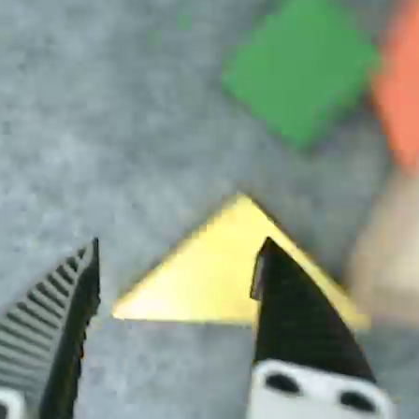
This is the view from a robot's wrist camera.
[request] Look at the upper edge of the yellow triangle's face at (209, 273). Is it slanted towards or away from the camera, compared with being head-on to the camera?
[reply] towards the camera
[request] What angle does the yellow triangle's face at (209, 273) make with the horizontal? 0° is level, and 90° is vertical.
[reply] 3°
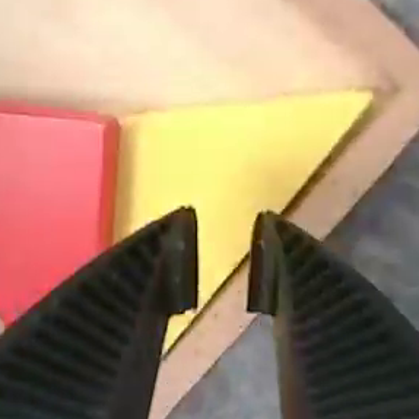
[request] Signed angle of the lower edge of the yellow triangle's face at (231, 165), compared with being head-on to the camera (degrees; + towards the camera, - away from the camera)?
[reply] -11
